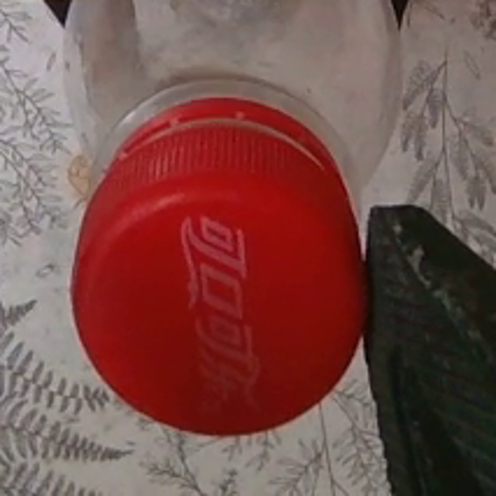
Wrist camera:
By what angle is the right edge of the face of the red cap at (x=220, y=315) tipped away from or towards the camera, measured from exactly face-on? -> Towards by 3 degrees
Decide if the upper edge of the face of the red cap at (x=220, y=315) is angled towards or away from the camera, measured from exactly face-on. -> Towards
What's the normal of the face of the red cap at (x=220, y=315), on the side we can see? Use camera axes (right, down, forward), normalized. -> [-0.01, 0.50, -0.86]
